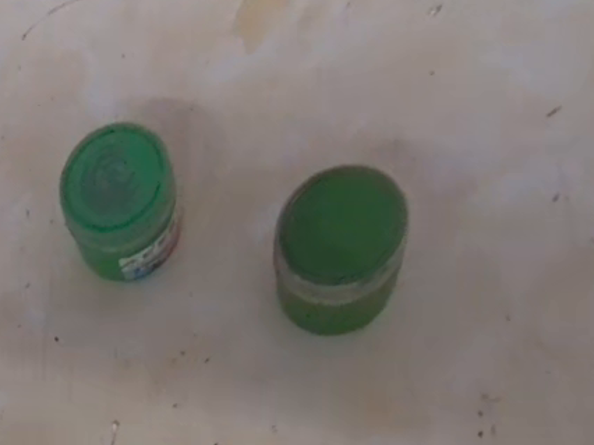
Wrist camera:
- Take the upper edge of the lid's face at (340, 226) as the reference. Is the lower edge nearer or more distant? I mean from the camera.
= nearer
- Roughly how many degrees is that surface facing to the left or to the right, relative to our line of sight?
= to the left by 2 degrees
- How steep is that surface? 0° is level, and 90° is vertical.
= 4 degrees
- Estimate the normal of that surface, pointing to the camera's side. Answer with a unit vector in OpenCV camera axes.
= [-0.07, -0.36, -0.93]
